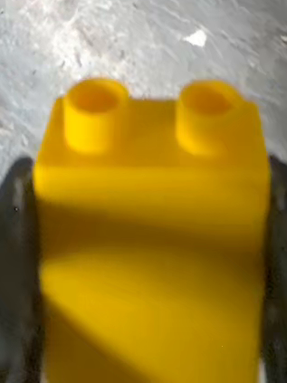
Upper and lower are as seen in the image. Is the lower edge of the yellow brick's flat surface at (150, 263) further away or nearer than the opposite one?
Further away.
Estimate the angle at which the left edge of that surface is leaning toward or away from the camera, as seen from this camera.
Away by 5°.
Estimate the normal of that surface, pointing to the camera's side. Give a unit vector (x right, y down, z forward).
[-0.08, 0.63, -0.77]
